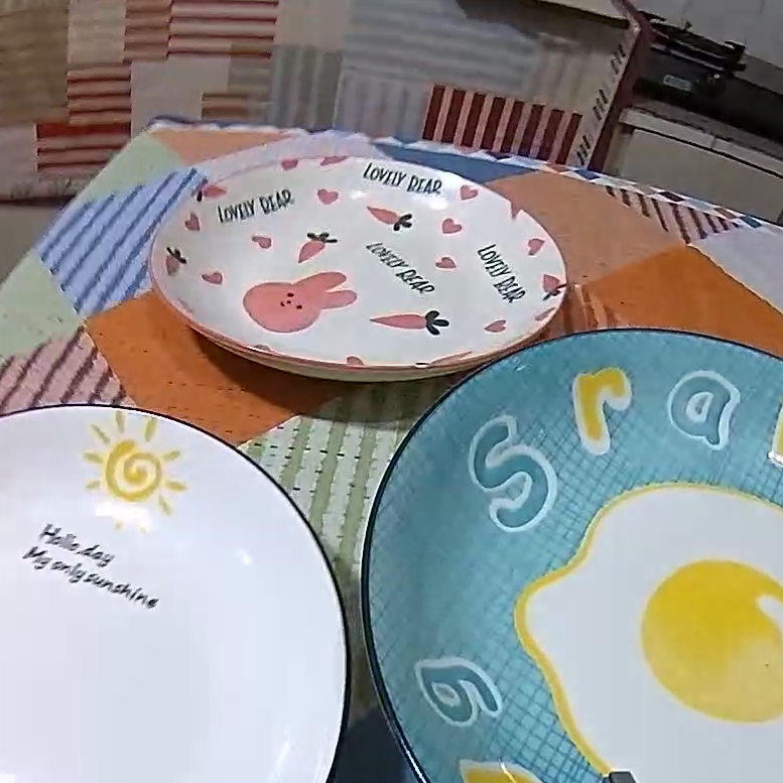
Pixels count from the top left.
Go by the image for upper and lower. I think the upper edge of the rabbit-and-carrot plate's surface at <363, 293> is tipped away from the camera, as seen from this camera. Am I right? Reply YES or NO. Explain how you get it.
Normal (right, down, forward): (0.11, -0.74, -0.67)
Result: YES
